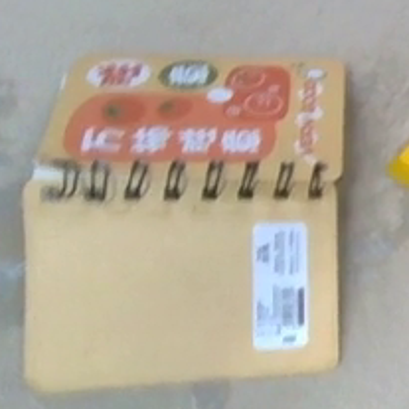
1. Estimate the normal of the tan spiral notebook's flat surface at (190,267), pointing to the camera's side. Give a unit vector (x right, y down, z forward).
(-0.14, -0.03, -0.99)
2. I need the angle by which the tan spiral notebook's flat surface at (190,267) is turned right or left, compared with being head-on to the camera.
Left by 9°.
